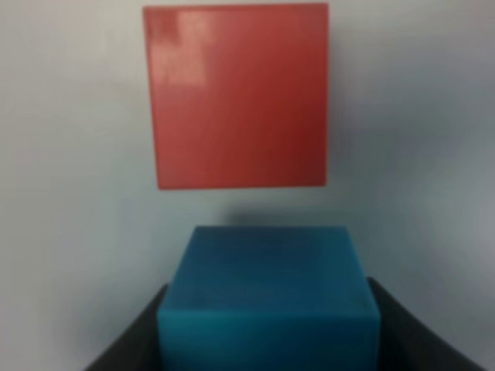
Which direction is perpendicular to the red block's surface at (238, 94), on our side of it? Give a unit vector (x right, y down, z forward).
[0.04, 0.23, -0.97]
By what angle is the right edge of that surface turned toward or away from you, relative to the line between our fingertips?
away from me by 2°
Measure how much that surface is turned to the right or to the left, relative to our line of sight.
to the right by 1°
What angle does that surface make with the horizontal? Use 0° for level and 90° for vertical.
3°
